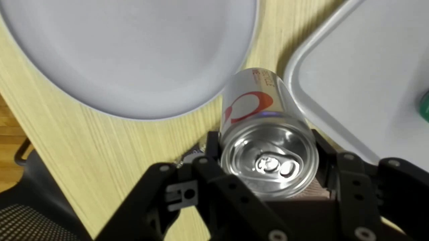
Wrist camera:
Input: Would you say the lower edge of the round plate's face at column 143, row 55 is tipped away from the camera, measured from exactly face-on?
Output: yes
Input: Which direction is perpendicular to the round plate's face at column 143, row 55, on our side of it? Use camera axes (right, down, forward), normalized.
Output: [-0.03, 0.53, -0.85]
